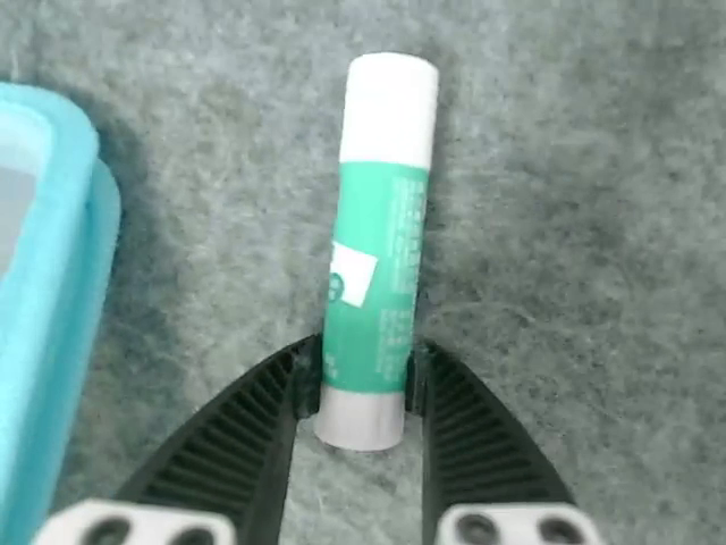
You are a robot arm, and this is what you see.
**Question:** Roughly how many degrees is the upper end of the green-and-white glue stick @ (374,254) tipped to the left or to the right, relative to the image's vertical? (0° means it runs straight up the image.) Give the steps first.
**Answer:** Ends: upper (396,53); lower (352,450)
Result: to the right by 6°

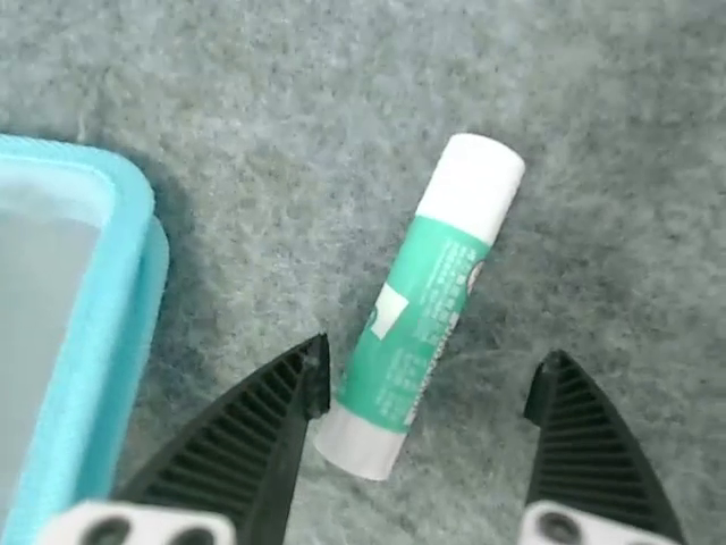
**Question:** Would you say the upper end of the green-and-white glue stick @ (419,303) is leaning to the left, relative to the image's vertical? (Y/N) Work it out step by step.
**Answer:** Ends: upper (491,139); lower (347,471)
Result: N

